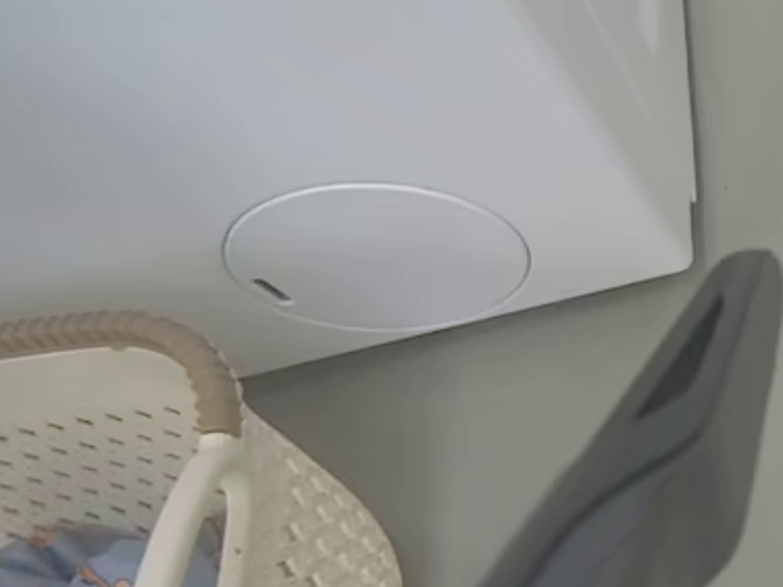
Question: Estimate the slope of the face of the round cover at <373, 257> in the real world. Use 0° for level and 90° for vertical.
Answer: 89 deg

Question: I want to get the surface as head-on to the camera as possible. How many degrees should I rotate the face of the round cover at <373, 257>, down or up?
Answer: turn it 58 deg up

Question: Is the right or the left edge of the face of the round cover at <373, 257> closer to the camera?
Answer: right

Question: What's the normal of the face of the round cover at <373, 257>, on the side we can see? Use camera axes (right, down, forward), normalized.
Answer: x=-0.08, y=0.86, z=-0.50

